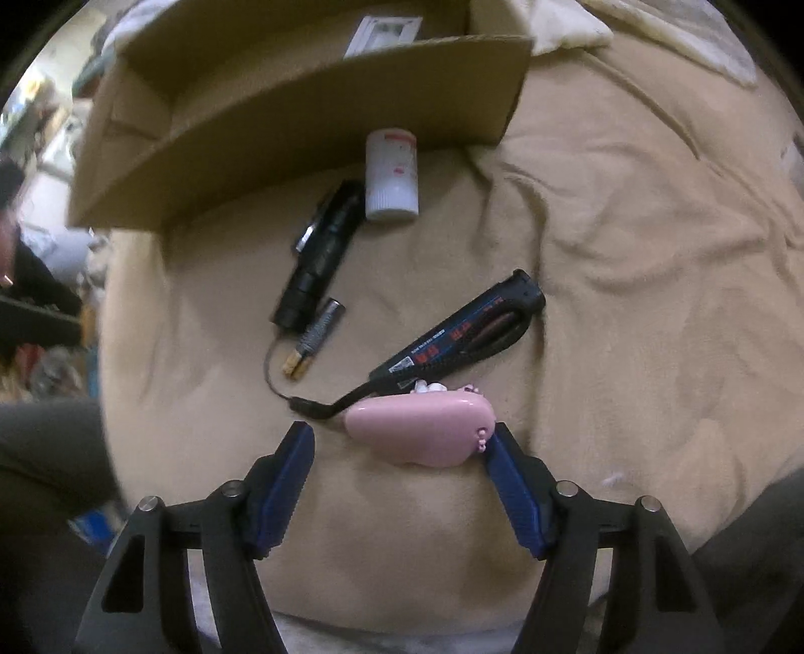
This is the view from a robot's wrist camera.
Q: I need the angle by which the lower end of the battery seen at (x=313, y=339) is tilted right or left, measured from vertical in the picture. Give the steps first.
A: Ends: lower (x=287, y=377); upper (x=340, y=302)
Result: left by 35 deg
